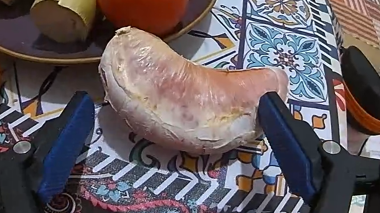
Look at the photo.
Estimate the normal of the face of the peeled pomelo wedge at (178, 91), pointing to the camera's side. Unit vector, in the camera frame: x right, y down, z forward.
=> x=0.41, y=-0.20, z=-0.89
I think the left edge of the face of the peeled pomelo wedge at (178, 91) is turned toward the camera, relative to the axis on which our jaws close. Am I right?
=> Yes
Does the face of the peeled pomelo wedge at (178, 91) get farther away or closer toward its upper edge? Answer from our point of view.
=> Farther away
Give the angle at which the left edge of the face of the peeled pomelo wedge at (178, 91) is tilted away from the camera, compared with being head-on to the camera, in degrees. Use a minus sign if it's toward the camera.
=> -22
